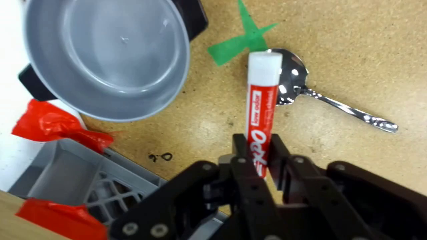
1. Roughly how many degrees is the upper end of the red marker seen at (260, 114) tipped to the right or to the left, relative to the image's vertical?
4° to the right.
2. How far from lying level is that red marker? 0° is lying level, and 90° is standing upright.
2°.
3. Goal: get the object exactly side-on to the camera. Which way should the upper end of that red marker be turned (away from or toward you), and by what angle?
Turn it 27° away from me.
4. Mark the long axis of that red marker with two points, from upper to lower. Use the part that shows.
(265, 52) and (256, 176)
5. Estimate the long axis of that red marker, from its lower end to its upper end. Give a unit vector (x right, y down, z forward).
[-0.02, -0.90, -0.44]
